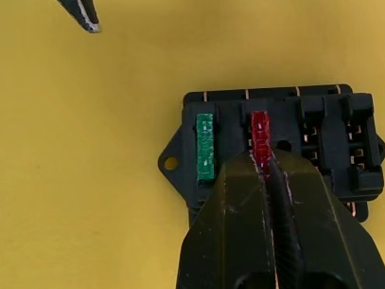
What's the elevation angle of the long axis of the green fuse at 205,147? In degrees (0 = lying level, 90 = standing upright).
4 degrees.
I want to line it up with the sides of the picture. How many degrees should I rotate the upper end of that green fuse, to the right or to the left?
Turn it right by 2 degrees.
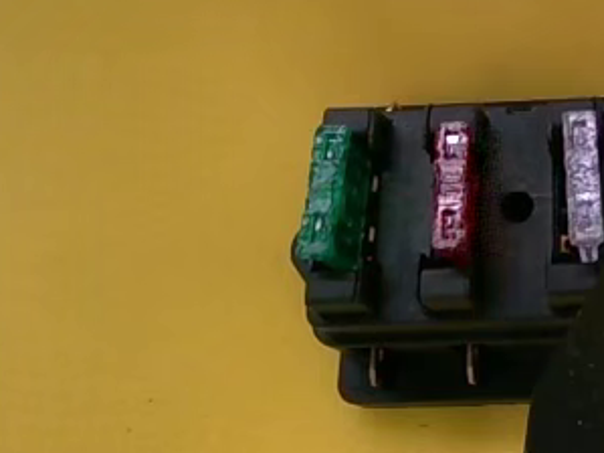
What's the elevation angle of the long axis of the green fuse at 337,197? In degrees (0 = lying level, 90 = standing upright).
8 degrees.
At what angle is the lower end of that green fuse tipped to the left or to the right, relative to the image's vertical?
Left by 8 degrees.
